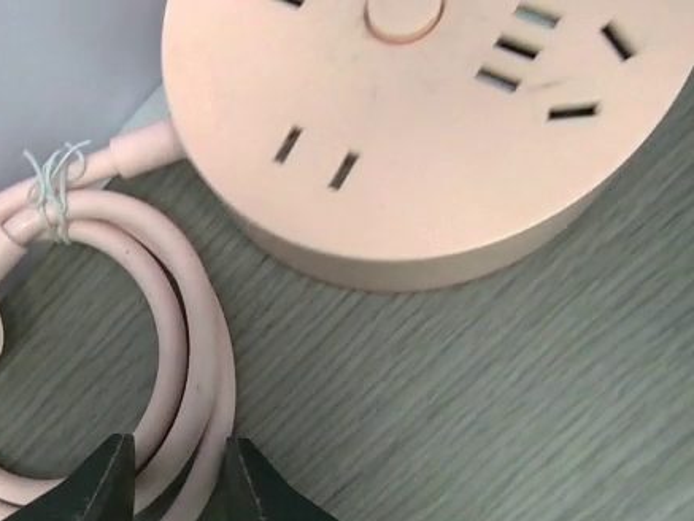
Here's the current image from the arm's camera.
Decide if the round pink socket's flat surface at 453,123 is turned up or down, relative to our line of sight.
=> Up.
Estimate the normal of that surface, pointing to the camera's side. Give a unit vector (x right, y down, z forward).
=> [-0.06, -0.29, -0.95]
